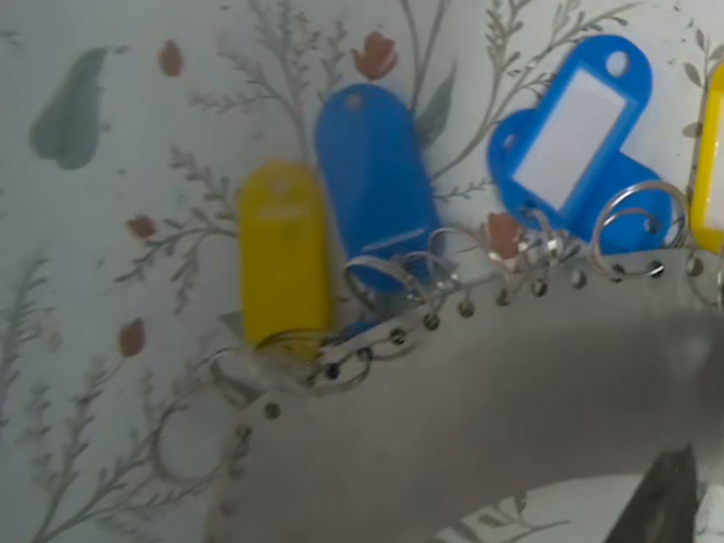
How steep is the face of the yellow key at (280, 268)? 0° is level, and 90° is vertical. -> 8 degrees
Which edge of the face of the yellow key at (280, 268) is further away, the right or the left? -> the left edge
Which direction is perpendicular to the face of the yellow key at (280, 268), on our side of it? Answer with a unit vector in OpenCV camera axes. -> x=-0.56, y=0.09, z=-0.83
